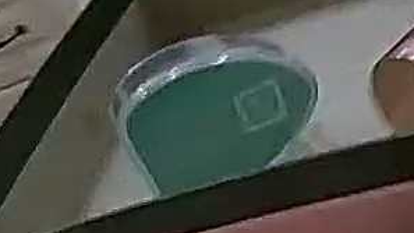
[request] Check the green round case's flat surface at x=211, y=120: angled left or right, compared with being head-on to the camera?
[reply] Right.
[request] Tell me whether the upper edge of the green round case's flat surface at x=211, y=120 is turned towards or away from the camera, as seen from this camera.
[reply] Towards.
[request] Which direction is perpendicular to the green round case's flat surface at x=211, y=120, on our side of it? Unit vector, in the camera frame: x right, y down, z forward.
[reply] (0.18, 0.26, -0.95)
